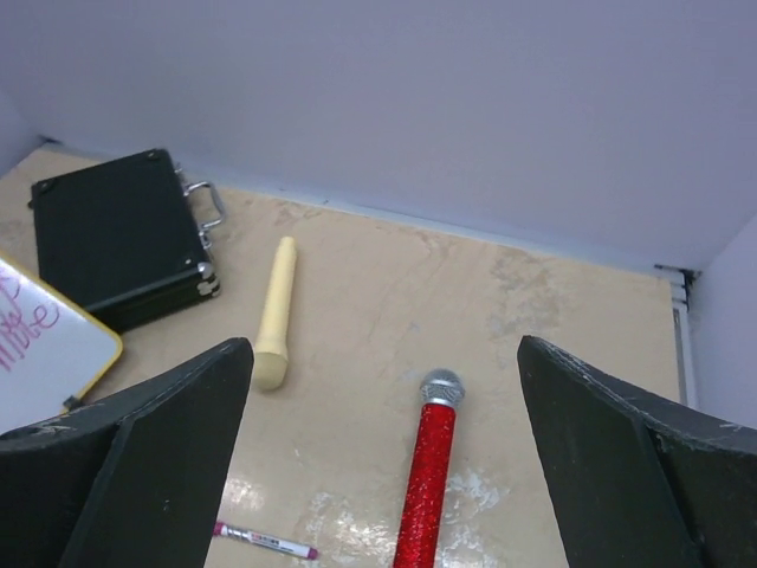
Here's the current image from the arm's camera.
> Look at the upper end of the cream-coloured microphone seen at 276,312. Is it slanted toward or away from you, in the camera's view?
away
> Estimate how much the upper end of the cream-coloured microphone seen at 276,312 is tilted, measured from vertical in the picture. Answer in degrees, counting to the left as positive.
-9
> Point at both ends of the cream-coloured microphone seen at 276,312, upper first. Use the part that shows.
288,236 and 265,390
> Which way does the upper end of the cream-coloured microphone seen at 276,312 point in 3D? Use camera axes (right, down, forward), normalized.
[-0.02, -0.74, 0.67]
